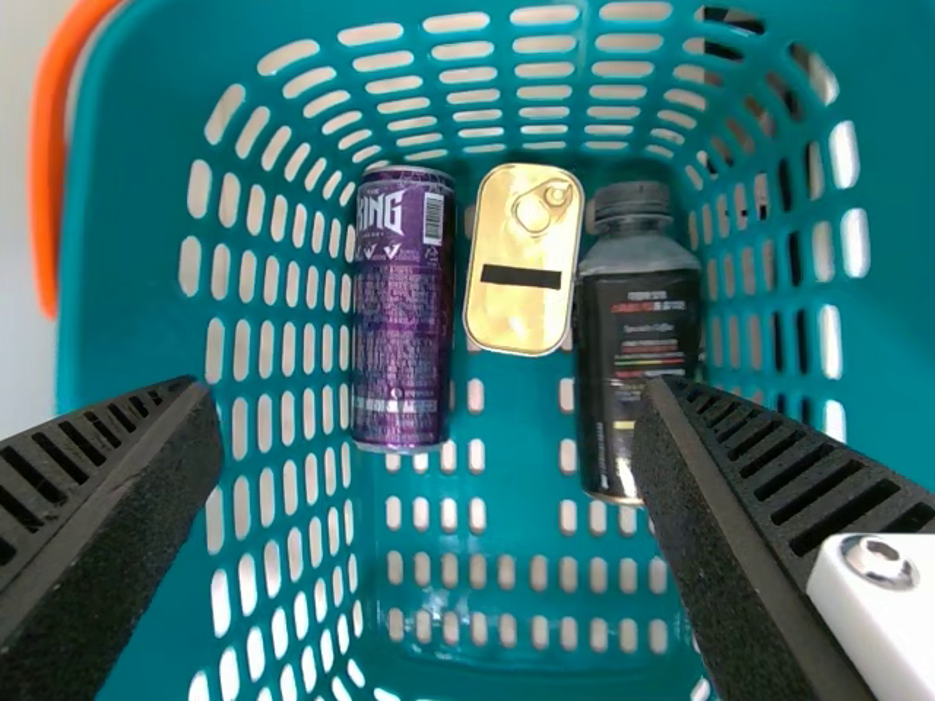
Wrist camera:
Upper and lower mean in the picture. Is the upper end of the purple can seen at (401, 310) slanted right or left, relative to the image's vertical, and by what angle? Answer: 1° right
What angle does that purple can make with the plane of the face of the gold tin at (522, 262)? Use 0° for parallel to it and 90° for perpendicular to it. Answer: 4°
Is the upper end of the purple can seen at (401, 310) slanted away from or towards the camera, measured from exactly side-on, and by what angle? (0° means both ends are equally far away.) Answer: 2° towards the camera
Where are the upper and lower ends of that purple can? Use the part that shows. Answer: (403, 166) and (399, 452)
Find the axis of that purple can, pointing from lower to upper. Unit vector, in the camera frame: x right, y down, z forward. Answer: [0.02, -1.00, -0.09]
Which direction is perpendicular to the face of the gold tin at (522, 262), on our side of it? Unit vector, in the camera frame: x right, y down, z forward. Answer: [-0.07, 0.03, -1.00]
